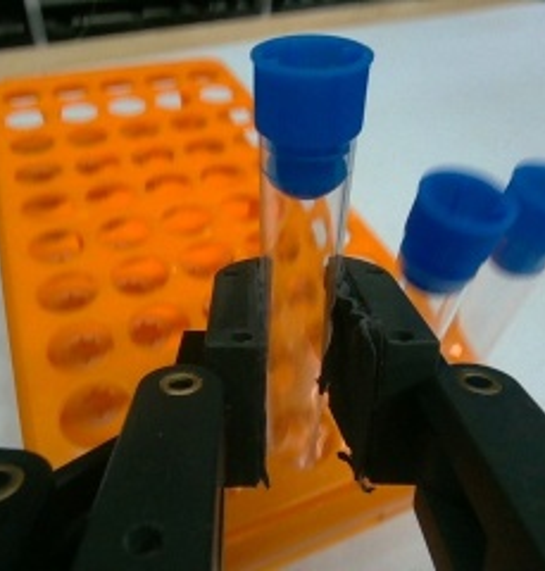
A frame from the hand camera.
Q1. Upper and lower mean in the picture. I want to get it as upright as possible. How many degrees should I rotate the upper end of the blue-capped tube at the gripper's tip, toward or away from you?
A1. Turn it 11 deg toward me.

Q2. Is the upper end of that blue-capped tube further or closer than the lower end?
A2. Closer.

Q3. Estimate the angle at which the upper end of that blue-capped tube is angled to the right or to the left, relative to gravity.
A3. 6 deg left.

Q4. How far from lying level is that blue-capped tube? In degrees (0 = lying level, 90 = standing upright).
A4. 77 deg.

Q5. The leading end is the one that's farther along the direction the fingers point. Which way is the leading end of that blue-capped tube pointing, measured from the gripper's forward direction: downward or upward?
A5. Down.

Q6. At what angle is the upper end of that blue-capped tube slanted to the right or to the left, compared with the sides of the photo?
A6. 3 deg right.

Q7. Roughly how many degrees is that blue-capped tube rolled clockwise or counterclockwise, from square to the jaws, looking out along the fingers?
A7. 0 deg.

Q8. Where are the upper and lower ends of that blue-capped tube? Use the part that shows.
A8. <314, 36> and <289, 466>

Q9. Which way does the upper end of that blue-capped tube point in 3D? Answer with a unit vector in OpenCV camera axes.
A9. [0.02, -0.83, -0.56]

